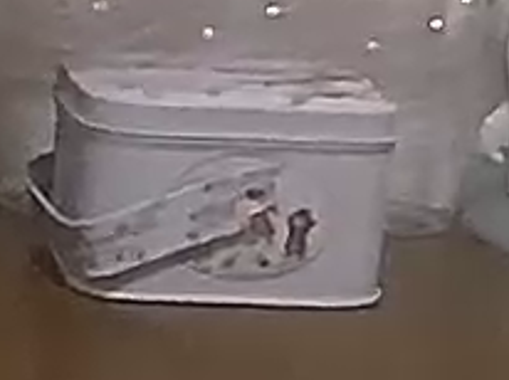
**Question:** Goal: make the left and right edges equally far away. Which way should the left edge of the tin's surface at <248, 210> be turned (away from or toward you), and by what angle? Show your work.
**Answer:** Normal (right, down, forward): x=0.31, y=0.21, z=-0.93
Result: Turn it 18° away from me

